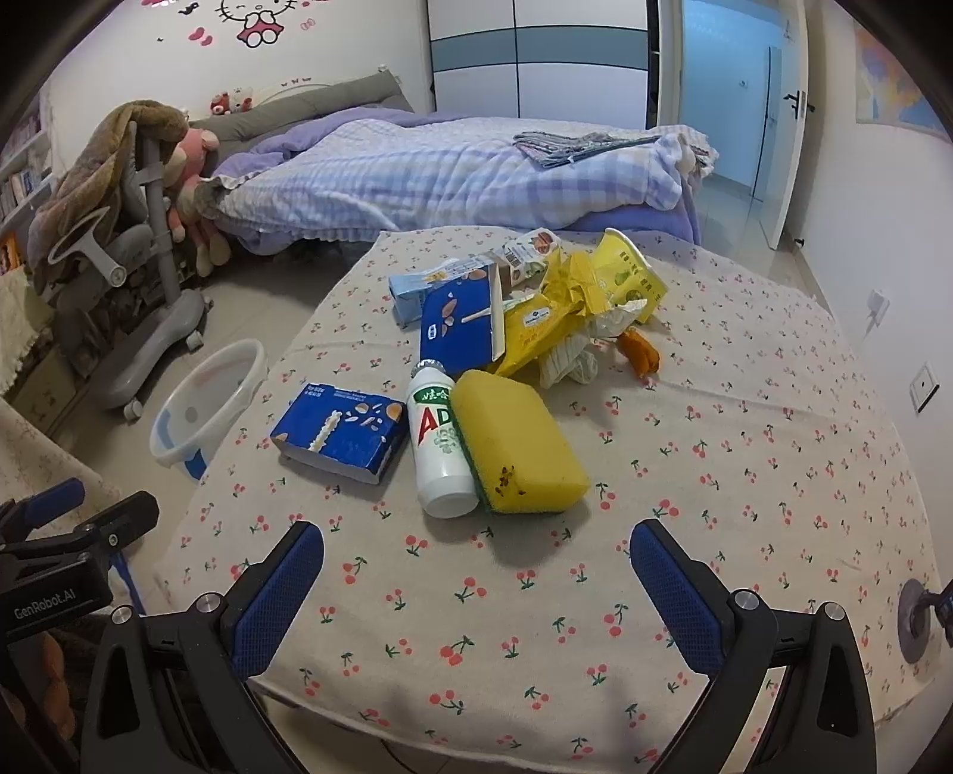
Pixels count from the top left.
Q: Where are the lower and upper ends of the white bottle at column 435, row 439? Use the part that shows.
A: column 450, row 518 and column 422, row 360
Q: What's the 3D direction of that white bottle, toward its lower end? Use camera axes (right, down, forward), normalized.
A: [0.21, 0.70, -0.69]
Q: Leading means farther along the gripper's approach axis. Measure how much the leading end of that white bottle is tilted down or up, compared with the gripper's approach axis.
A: Up by 36°.
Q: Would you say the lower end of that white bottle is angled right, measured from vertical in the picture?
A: Yes.
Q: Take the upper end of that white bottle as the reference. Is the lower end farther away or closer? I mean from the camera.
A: Closer.
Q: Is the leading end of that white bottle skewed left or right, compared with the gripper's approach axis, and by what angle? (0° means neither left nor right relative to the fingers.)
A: Left by 15°.
